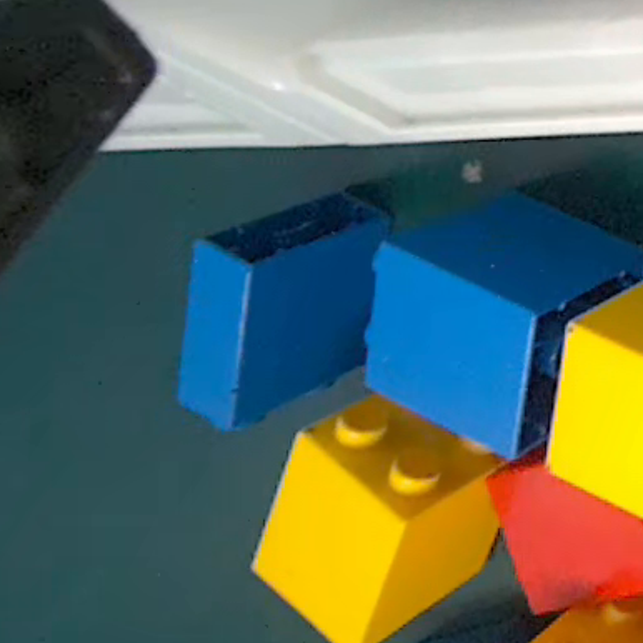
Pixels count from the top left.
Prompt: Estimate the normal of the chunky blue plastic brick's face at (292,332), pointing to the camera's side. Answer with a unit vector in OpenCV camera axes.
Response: (0.48, 0.41, -0.77)

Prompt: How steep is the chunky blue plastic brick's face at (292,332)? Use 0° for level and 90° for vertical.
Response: 78 degrees.

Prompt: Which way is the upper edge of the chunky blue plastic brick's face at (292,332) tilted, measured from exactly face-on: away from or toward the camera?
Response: Toward.

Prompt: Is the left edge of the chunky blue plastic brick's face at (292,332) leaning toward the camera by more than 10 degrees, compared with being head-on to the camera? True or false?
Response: True.

